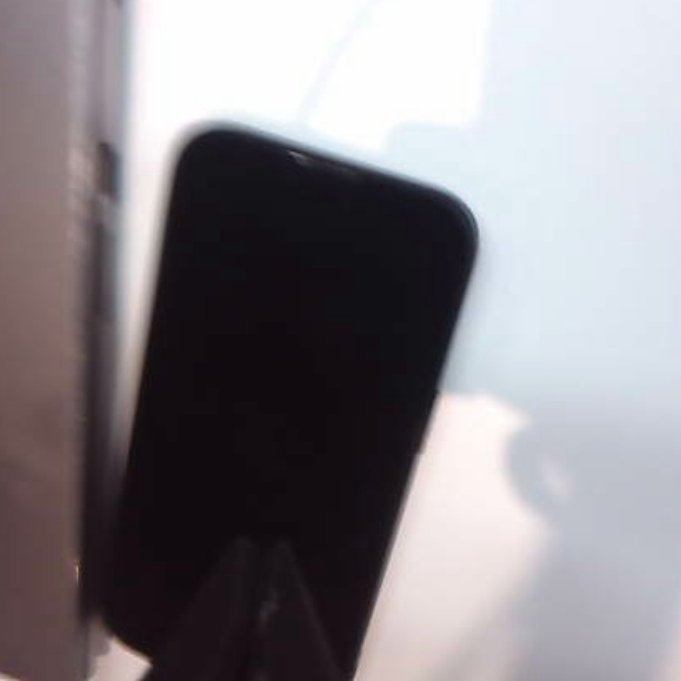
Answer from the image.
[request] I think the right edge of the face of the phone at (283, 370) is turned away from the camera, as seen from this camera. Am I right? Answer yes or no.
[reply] No.
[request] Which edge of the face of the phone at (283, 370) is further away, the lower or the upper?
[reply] The lower edge.
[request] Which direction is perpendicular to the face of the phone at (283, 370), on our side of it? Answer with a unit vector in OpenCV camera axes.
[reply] (-0.31, 0.29, -0.91)
